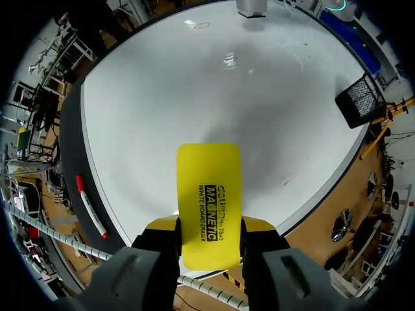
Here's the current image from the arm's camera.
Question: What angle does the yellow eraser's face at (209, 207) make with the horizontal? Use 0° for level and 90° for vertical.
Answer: 7°.

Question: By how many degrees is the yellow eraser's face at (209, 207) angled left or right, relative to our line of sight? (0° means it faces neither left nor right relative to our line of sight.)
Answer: 0°.

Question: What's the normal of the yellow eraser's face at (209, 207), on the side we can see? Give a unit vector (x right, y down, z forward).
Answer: (-0.01, -0.17, -0.98)

